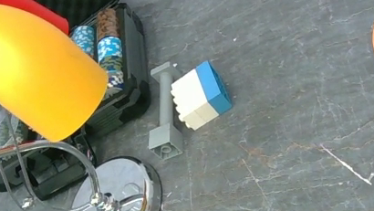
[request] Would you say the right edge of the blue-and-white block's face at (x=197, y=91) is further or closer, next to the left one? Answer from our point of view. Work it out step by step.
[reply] Normal (right, down, forward): [-0.53, -0.51, -0.68]
Result: Closer
